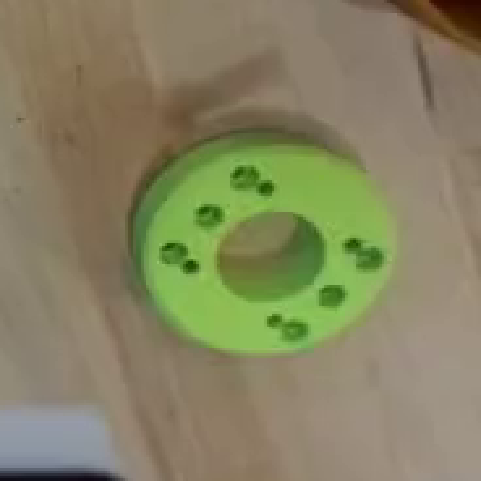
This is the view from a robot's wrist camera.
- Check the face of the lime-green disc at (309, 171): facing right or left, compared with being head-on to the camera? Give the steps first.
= Normal (right, down, forward): x=0.38, y=0.42, z=-0.82
Result: right
